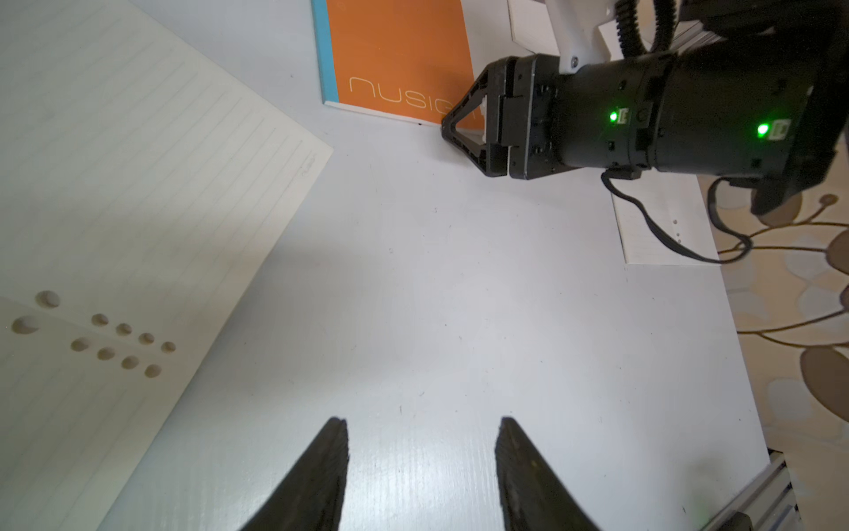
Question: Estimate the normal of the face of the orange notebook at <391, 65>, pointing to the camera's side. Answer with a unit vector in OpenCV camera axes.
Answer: x=0.49, y=-0.22, z=-0.84

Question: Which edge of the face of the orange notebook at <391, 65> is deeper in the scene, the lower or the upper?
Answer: the upper edge

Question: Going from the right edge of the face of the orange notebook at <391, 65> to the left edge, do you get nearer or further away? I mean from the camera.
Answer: nearer

